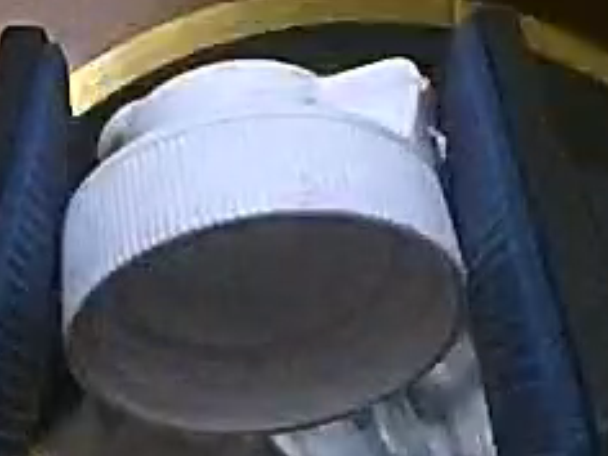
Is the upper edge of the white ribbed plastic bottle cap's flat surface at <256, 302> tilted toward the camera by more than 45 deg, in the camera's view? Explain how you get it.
Normal (right, down, forward): x=0.10, y=0.80, z=-0.59
Result: yes
